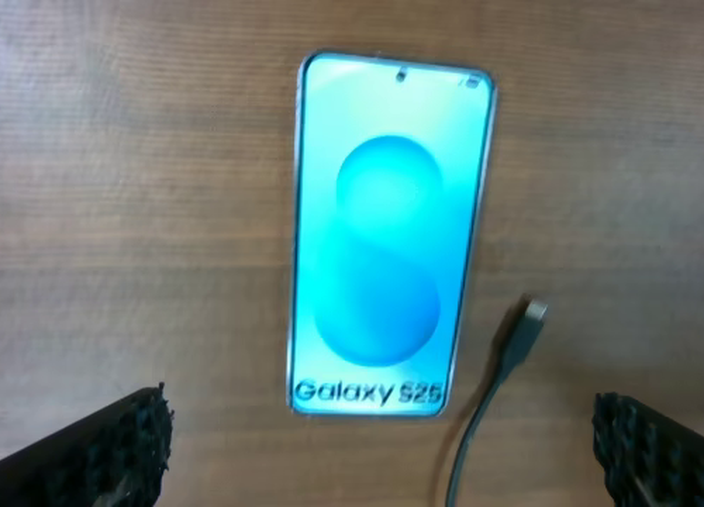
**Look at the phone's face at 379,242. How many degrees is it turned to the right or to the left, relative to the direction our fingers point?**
Right by 6°

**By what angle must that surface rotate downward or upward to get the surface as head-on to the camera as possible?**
Turn it up by 16°

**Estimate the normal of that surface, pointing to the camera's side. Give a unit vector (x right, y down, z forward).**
x=0.03, y=0.29, z=-0.96

